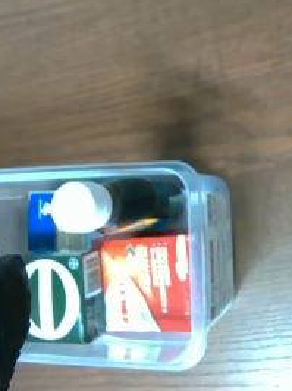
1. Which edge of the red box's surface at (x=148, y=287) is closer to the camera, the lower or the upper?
upper
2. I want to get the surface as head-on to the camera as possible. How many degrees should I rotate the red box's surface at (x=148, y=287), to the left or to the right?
turn it right by 29 deg
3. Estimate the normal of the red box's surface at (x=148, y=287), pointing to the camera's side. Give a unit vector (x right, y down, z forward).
(-0.48, 0.09, -0.87)
